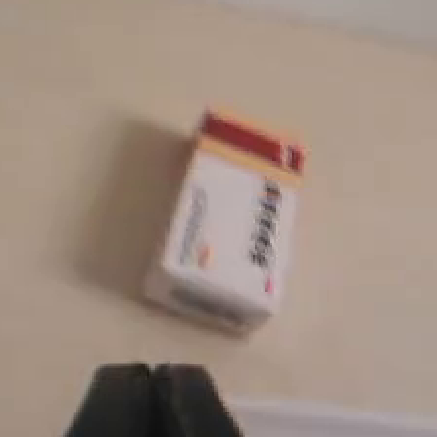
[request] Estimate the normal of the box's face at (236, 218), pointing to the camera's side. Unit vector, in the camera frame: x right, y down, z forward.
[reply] (0.36, -0.61, -0.71)
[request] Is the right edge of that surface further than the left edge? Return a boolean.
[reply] true
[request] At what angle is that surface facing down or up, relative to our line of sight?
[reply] up by 41 degrees
